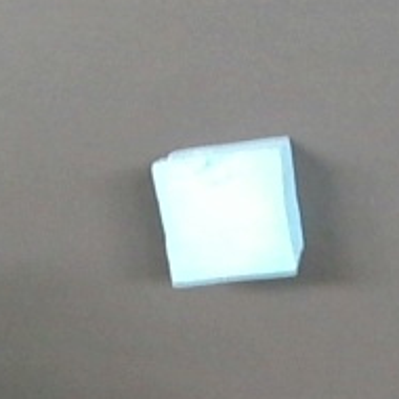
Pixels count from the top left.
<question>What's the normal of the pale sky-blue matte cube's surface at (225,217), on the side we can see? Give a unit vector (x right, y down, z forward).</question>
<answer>x=-0.17, y=0.16, z=-0.97</answer>
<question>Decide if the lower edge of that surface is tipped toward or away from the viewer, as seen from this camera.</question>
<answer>away</answer>
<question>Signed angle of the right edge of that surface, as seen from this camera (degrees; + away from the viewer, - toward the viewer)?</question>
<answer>-8</answer>
